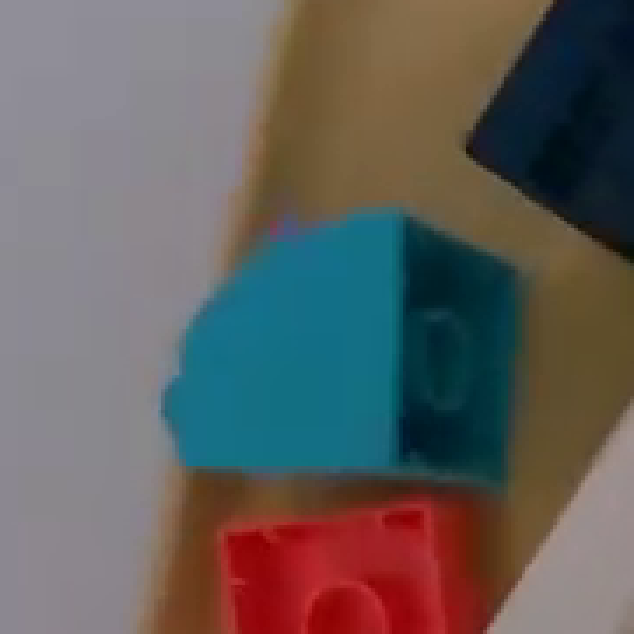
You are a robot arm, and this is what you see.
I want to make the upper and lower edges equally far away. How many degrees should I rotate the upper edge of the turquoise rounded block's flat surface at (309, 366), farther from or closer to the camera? Turn it 11° closer to the camera
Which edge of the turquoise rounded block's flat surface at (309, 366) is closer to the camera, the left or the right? Right
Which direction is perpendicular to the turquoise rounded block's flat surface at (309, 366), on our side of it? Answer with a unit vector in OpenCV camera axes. (-0.58, -0.18, -0.80)
